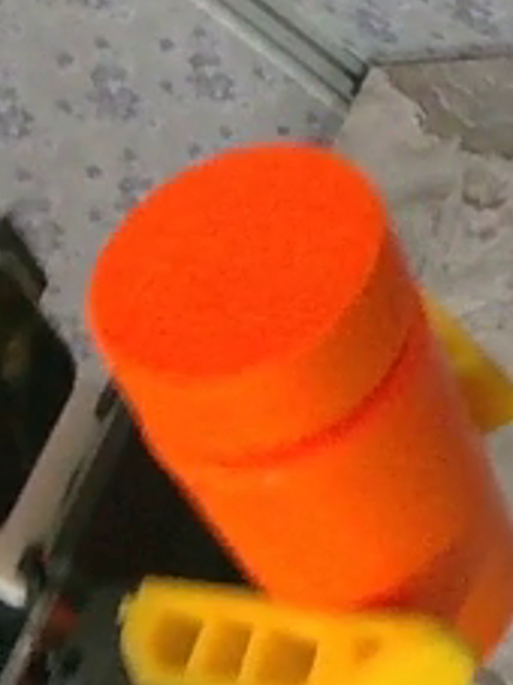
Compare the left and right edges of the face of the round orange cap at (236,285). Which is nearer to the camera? the right edge
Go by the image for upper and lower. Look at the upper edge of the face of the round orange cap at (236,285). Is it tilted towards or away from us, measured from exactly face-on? away from us
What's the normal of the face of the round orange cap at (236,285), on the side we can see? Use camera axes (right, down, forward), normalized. (-0.35, -0.56, -0.75)
